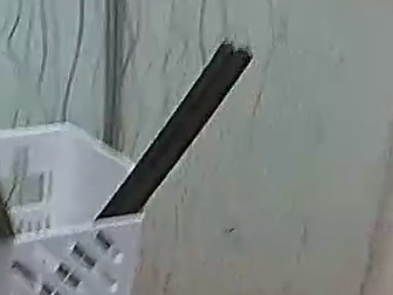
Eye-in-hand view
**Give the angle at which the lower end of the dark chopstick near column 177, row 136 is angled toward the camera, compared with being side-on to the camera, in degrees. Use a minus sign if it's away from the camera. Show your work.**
Ends: lower column 109, row 225; upper column 241, row 45
Axis, upper to lower (right, down, forward): (-0.62, 0.78, 0.11)
Result: -7

